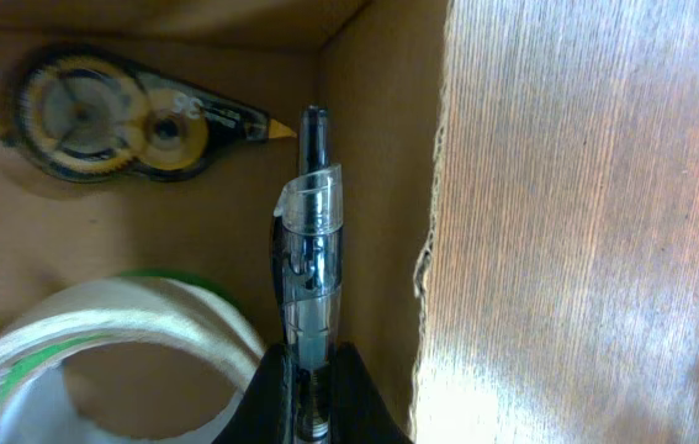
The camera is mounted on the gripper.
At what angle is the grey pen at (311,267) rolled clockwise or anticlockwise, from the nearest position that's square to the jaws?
clockwise by 1°
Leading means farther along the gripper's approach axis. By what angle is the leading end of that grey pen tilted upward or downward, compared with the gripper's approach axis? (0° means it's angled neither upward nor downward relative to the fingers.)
upward by 72°
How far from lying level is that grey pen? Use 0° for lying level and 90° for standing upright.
4°
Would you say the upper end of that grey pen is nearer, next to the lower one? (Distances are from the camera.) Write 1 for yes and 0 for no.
1
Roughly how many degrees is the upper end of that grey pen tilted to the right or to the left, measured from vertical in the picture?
to the right by 2°
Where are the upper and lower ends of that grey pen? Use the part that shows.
(315,106) and (306,442)
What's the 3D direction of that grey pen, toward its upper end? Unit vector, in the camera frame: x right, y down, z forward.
[0.04, -0.99, -0.14]
